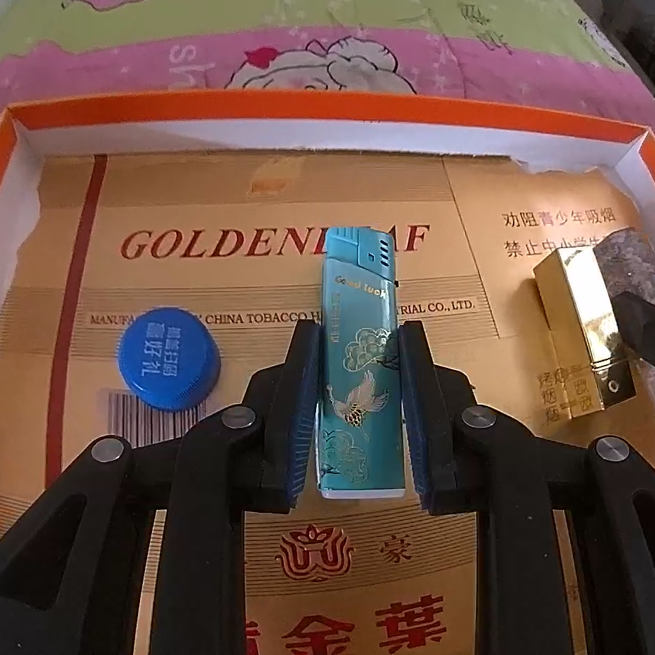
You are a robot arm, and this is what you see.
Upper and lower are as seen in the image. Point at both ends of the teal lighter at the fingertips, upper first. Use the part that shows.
360,228 and 358,498
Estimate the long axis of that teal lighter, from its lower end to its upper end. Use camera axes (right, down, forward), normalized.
(0.04, -0.94, 0.33)
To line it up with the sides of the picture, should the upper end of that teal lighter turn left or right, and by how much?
0 degrees
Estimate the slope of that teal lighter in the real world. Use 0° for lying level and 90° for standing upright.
0 degrees
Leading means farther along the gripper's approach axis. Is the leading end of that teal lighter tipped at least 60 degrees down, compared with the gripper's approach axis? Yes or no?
No
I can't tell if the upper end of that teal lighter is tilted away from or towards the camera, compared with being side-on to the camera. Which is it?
Away
